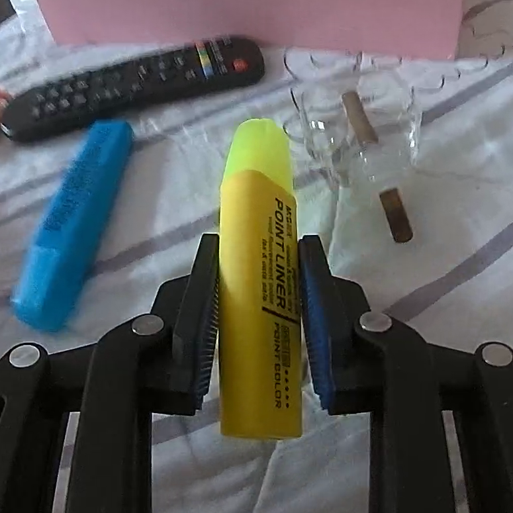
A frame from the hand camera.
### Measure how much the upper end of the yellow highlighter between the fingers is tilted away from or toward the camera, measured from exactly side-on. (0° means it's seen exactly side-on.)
22 degrees away

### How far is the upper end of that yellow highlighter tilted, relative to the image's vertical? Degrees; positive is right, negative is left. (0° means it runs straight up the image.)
-1

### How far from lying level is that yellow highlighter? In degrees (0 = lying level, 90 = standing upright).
8 degrees

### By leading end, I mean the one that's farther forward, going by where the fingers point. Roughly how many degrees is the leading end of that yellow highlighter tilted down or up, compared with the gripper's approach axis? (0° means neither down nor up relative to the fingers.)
38 degrees up

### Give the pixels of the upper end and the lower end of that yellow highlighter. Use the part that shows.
[257, 119] and [264, 439]

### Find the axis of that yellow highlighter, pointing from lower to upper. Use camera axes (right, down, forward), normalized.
[-0.02, -0.93, 0.38]

